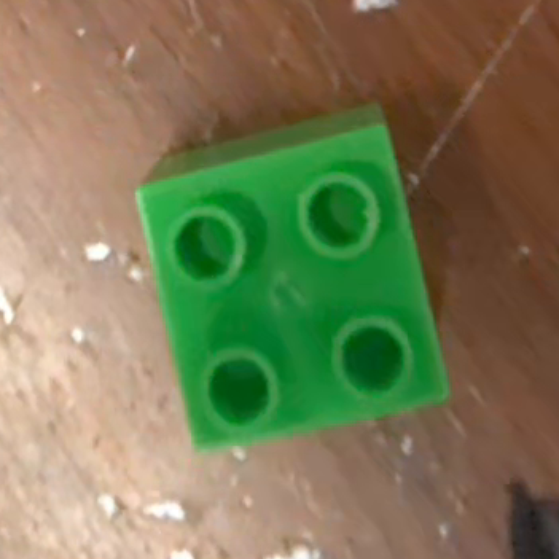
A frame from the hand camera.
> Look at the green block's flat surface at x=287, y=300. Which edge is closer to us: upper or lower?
The upper edge
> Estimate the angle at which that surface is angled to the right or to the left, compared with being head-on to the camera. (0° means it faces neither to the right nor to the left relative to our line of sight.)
0°
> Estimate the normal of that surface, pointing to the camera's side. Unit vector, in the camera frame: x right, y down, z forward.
(0.00, 0.27, -0.96)
